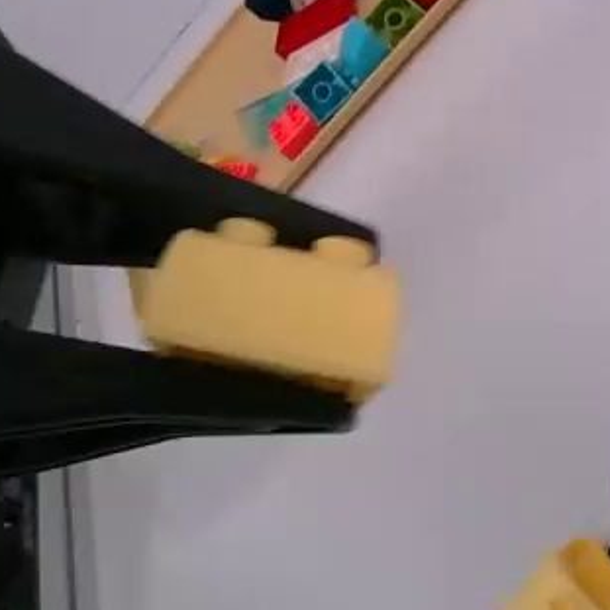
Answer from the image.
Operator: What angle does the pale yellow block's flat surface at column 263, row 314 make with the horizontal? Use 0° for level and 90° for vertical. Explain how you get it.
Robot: Normal (right, down, forward): x=0.03, y=-0.21, z=-0.98
Up: x=-0.69, y=-0.40, z=-0.61
Result: 49 deg.
